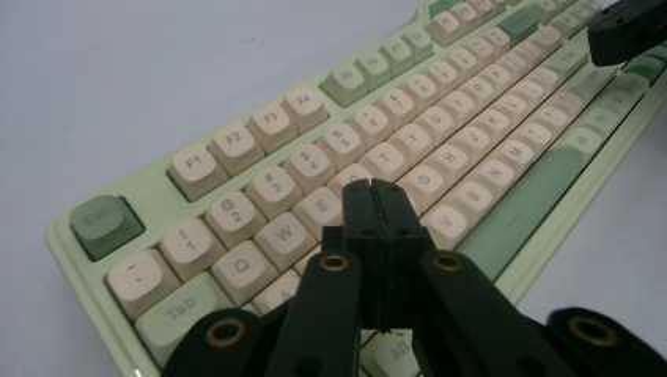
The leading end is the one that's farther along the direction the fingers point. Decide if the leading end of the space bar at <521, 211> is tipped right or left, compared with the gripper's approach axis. Right.
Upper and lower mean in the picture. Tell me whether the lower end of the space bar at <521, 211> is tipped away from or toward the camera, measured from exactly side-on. Toward.
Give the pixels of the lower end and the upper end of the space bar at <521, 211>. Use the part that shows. <472, 264> and <575, 151>
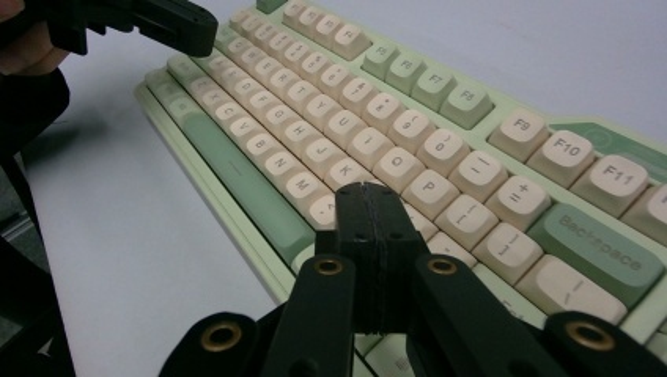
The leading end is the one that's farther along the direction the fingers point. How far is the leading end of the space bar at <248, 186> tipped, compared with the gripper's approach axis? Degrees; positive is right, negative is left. -42
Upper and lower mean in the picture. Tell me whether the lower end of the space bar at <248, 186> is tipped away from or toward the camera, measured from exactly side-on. Toward.
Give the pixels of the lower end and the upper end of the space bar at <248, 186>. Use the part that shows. <302, 251> and <190, 116>
